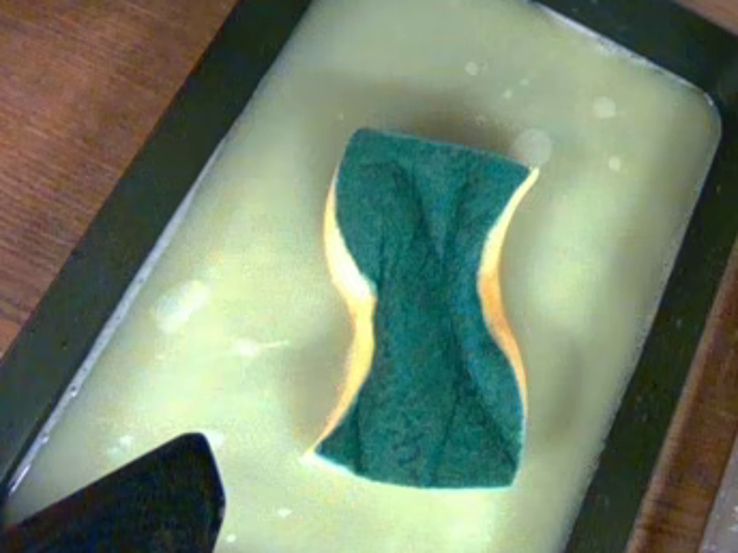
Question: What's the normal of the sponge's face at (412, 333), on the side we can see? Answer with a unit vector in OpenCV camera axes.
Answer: [-0.05, -0.15, -0.99]

